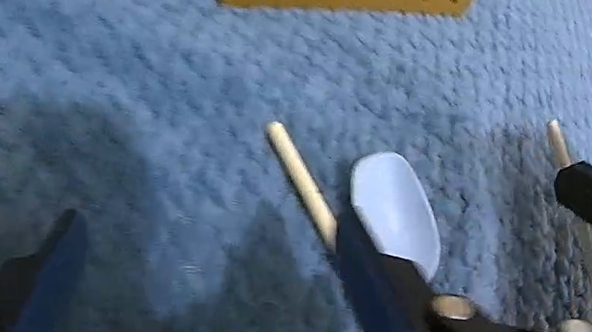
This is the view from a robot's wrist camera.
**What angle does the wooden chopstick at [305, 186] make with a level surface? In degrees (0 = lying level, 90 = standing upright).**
0°.

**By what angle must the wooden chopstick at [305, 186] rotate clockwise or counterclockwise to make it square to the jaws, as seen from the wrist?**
Turn it 32° clockwise.

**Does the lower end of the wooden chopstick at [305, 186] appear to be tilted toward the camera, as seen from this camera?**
Yes.

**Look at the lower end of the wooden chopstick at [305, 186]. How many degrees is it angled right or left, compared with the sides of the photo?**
29° right.

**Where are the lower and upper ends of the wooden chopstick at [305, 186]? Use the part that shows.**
[339, 250] and [269, 122]

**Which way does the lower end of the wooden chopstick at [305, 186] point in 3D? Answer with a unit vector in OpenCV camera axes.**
x=0.47, y=0.85, z=-0.24

